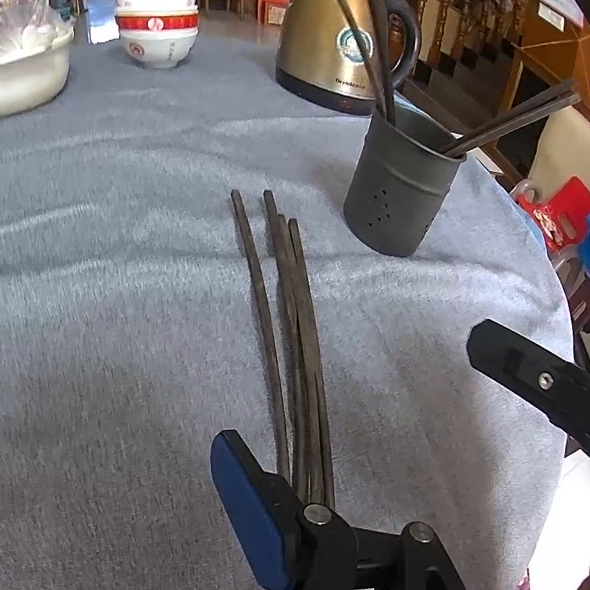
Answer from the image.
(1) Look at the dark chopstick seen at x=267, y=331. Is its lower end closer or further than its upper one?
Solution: Closer.
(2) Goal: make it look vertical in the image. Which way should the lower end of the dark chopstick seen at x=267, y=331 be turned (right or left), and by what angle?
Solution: Turn it 10° left.
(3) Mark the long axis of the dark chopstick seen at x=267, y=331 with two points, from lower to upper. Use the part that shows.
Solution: x=284, y=476 and x=234, y=189
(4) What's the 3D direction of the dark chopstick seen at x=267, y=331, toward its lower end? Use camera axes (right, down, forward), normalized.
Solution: (0.21, 0.80, -0.56)
